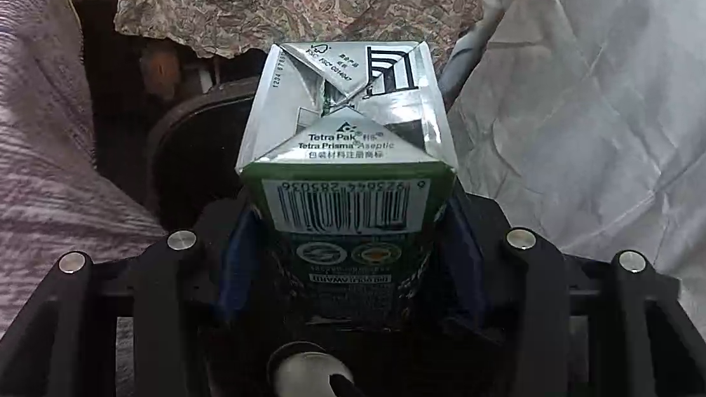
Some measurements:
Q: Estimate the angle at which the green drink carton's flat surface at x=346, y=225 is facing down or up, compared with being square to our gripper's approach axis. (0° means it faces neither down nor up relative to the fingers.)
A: Down by 15°.
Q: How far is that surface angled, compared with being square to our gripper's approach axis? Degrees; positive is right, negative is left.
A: -1
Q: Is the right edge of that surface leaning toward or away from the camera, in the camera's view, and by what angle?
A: Toward by 2°.
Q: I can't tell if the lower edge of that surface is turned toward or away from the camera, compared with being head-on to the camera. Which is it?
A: Away.
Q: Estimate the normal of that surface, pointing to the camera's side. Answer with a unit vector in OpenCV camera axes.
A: (-0.01, 0.76, -0.65)
